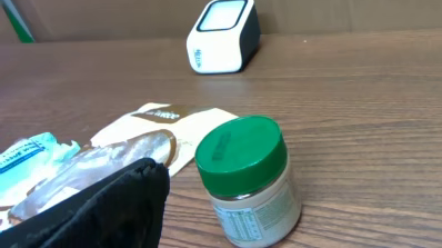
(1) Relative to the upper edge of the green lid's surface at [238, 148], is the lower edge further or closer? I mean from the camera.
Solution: Closer
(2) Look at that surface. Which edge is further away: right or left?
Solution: The left edge
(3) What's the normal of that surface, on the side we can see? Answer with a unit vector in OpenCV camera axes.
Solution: x=-0.30, y=-0.79, z=-0.53
